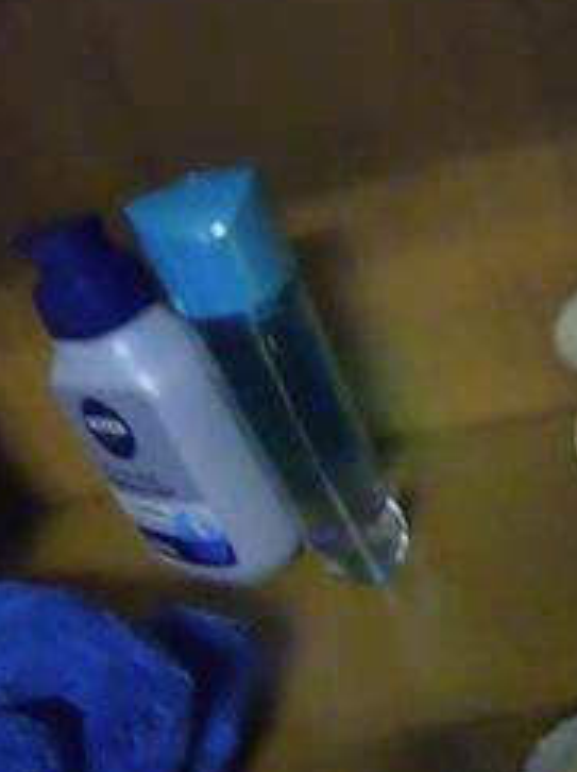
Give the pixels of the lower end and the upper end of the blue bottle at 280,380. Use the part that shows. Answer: 388,578 and 185,177
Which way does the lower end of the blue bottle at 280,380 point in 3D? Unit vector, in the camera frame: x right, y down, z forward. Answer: (0.37, 0.80, 0.47)
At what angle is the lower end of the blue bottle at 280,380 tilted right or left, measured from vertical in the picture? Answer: right by 27 degrees
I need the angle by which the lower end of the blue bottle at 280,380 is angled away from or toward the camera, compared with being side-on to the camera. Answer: away by 29 degrees
